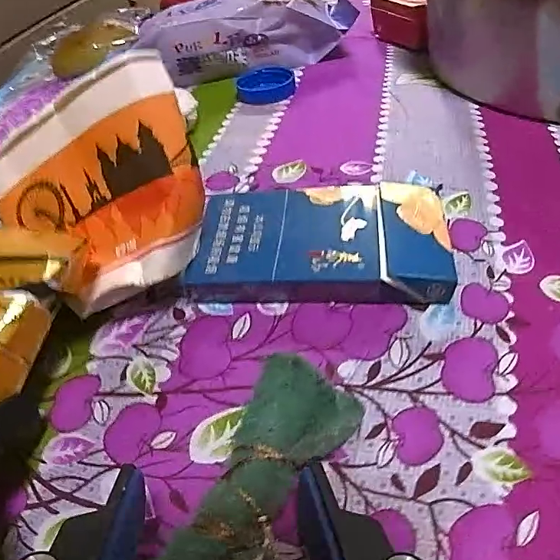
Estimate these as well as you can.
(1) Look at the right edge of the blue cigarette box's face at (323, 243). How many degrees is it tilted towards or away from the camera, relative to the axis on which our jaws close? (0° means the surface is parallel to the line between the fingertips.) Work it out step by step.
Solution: Normal (right, down, forward): [-0.17, -0.67, -0.72]
Line between the fingertips: [0.99, 0.01, 0.12]
Result: Towards by 15 degrees.
